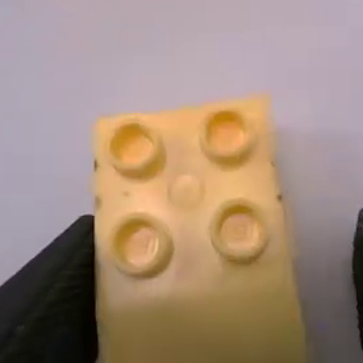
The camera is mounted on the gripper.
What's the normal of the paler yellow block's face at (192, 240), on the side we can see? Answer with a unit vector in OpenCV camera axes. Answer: [-0.07, -0.21, -0.98]
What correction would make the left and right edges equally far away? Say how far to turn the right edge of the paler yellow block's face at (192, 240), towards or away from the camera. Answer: turn it 3° away from the camera
